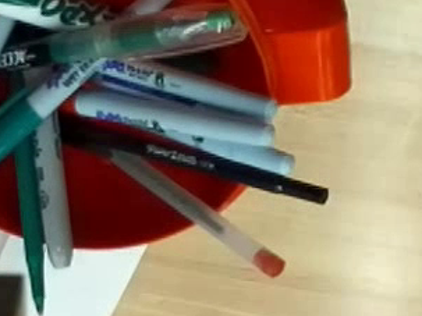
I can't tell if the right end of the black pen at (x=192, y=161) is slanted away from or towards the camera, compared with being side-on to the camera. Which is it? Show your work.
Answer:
Ends: right (x=328, y=195); left (x=59, y=127)
Axis, left to right (right, down, forward): [0.86, 0.21, -0.47]
Result: towards the camera
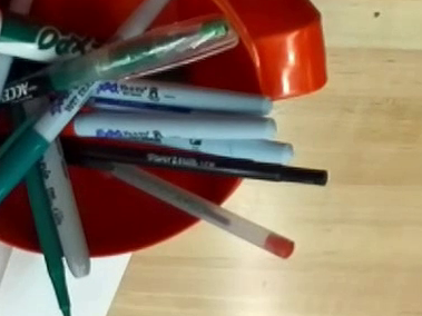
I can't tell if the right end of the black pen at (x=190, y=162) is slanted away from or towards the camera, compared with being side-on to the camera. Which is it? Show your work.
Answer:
Ends: right (x=328, y=178); left (x=59, y=148)
Axis, left to right (right, down, forward): [0.93, 0.10, -0.34]
Result: towards the camera
